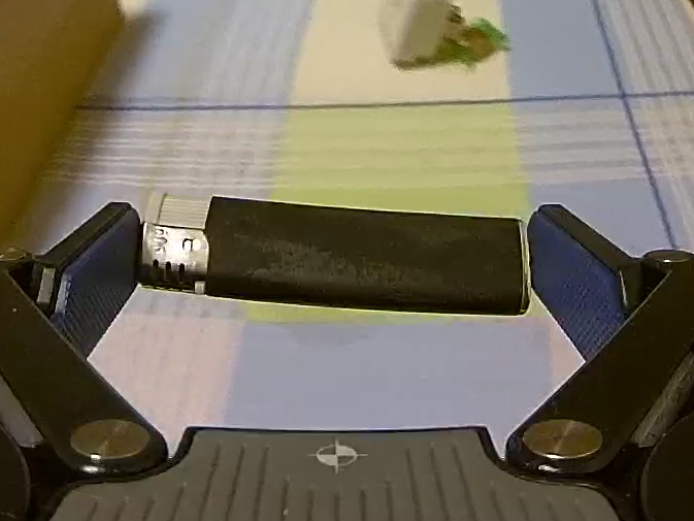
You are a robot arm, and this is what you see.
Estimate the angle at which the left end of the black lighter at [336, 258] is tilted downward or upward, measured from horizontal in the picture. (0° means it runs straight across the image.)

5° up

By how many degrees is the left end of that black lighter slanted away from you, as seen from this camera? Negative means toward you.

0

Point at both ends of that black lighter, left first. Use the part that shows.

[142, 236] and [532, 269]

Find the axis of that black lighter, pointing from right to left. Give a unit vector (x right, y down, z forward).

(-1.00, -0.08, -0.01)

